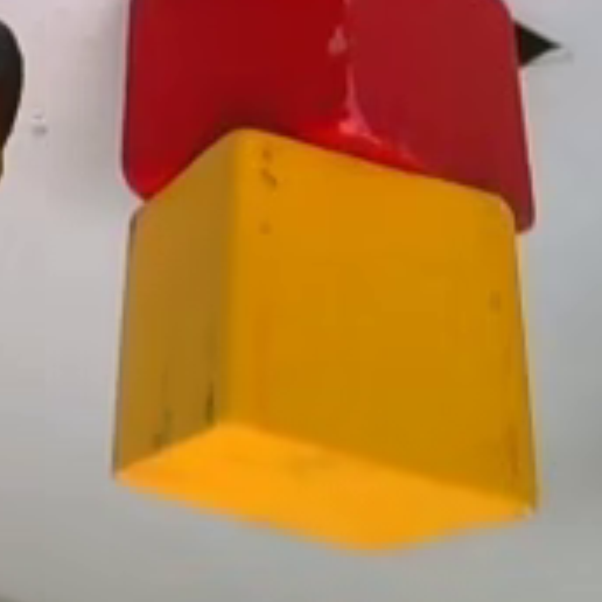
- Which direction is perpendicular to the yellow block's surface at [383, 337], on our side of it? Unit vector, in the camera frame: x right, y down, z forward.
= [0.46, -0.30, -0.84]
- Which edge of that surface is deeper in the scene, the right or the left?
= The right edge.
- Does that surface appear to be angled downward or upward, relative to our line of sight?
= Upward.
